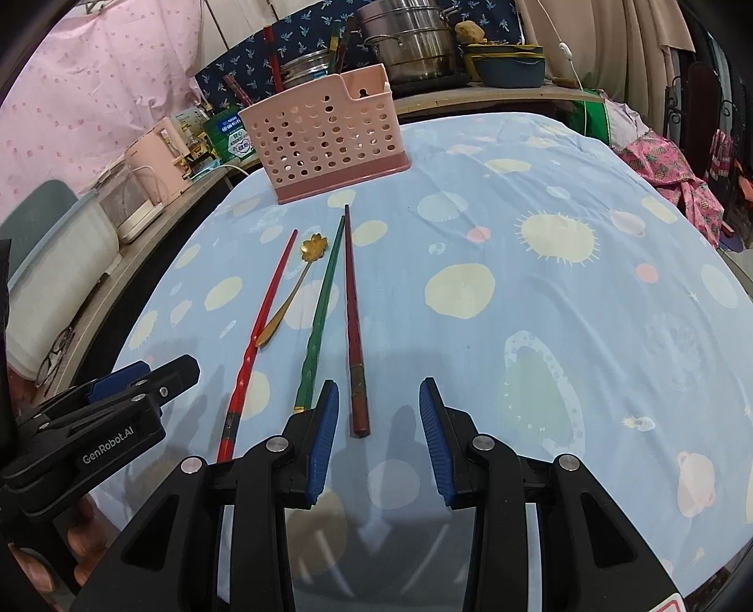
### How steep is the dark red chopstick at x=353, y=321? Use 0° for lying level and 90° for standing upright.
1°

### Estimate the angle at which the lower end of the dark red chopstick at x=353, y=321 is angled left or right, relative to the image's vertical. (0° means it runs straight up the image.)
right by 4°

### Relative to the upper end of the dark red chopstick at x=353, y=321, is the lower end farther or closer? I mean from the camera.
closer

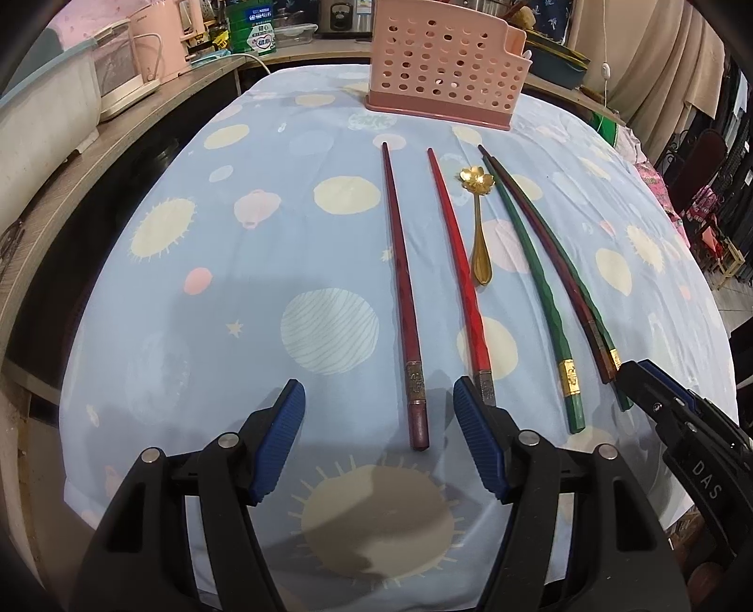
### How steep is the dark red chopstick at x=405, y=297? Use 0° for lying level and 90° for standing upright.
0°

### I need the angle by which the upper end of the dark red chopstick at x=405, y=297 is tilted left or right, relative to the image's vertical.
left by 7°

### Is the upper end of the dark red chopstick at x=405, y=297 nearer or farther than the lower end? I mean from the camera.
farther

